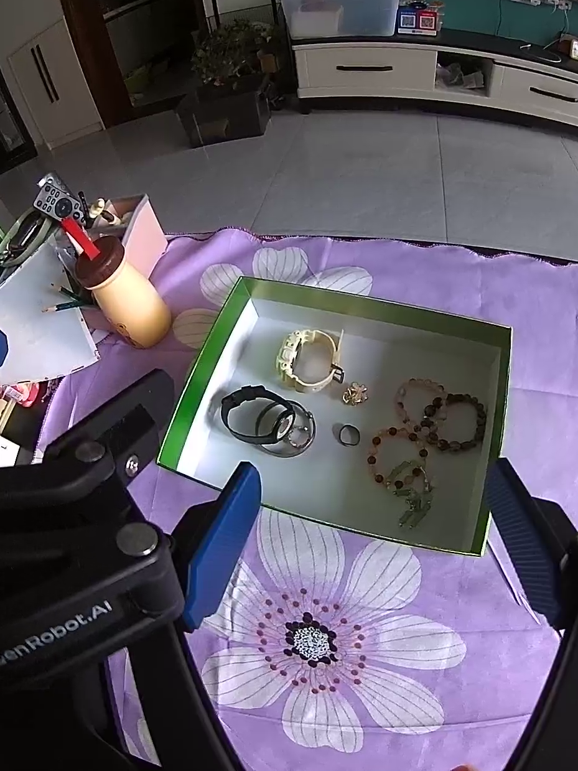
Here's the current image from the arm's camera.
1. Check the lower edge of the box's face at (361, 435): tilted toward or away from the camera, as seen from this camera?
toward
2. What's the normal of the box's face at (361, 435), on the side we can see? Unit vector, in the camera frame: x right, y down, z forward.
[-0.22, -0.41, -0.89]
